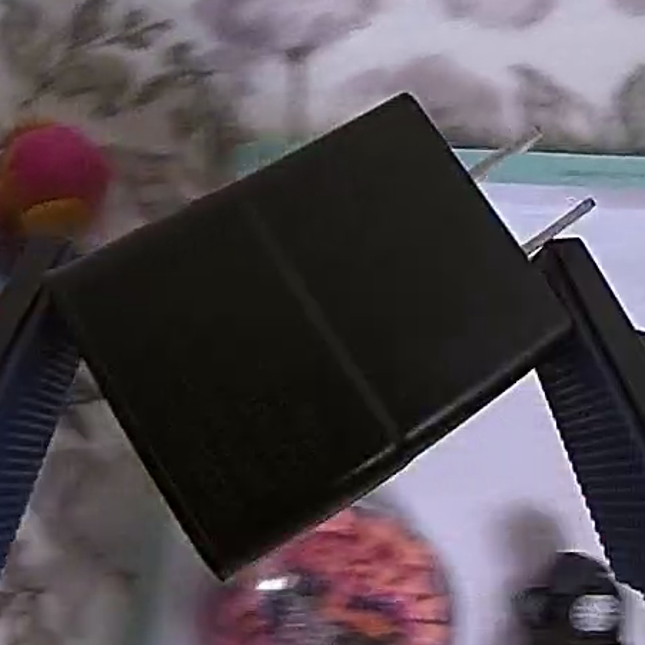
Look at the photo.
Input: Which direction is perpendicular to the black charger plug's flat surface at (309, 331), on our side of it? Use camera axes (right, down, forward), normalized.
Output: x=0.01, y=-0.15, z=-0.99
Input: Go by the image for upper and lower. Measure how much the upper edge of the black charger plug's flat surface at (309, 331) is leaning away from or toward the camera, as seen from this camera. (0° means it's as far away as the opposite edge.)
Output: away from the camera by 8 degrees
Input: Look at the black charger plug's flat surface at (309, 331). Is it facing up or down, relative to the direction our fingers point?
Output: up
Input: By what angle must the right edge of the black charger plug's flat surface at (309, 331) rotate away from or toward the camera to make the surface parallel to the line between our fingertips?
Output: turn it away from the camera by 1 degree
